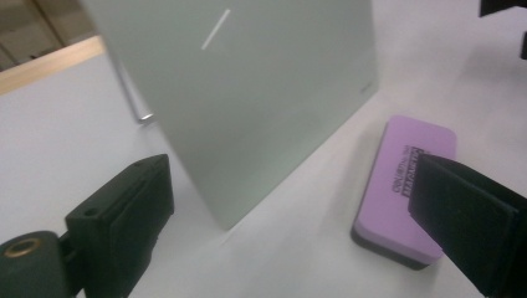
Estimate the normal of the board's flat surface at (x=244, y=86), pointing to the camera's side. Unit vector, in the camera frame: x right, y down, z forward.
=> [0.66, 0.24, -0.71]
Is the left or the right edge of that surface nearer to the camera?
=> The left edge
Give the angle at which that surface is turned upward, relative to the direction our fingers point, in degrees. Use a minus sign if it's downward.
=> -1
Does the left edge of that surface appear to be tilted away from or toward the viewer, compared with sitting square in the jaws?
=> Toward the viewer
